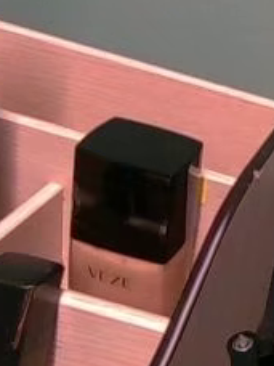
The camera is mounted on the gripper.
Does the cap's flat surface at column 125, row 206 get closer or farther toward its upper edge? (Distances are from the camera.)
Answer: Closer
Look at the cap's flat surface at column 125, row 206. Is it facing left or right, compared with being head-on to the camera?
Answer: Left
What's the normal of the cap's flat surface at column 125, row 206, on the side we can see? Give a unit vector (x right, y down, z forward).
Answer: [-0.44, 0.50, -0.74]
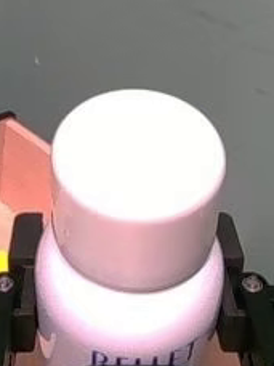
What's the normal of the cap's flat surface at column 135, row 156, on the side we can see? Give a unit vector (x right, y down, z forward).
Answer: [0.05, -0.63, -0.78]
